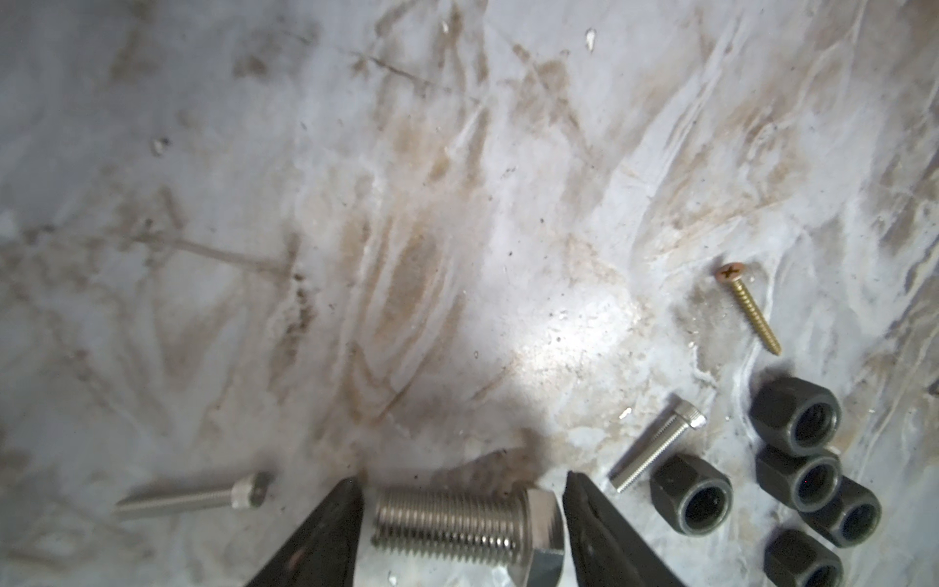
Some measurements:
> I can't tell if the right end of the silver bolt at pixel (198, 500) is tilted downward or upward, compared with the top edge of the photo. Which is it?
upward
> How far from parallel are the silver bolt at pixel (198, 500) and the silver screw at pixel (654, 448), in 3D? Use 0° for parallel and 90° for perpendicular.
42 deg
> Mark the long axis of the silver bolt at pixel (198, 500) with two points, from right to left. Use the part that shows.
(267, 490) and (113, 512)
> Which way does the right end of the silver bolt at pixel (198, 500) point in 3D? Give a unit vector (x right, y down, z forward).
(0.99, -0.14, 0.03)
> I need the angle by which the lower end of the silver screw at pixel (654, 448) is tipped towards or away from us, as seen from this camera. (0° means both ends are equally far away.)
away from us by 3 deg
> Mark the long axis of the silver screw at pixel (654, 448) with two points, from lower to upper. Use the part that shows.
(615, 488) and (695, 407)
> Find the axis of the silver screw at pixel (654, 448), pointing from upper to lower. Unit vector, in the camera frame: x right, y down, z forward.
(-0.65, 0.75, 0.09)
